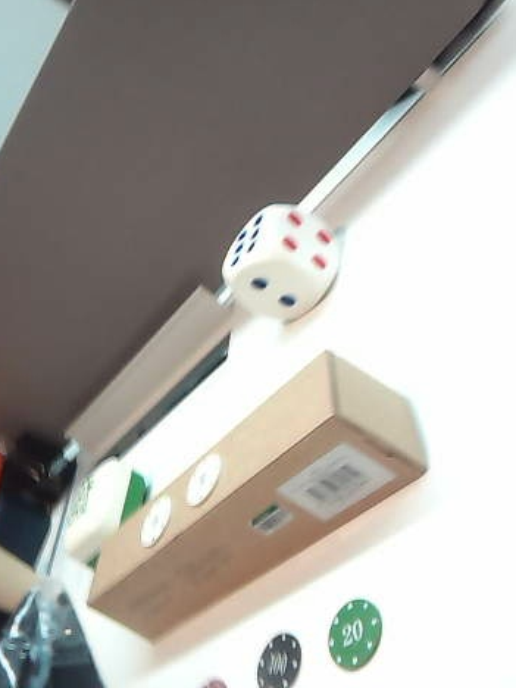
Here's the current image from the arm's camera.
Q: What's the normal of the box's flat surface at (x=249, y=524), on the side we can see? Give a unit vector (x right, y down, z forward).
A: (-0.07, 0.58, -0.81)
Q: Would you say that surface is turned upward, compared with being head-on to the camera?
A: no
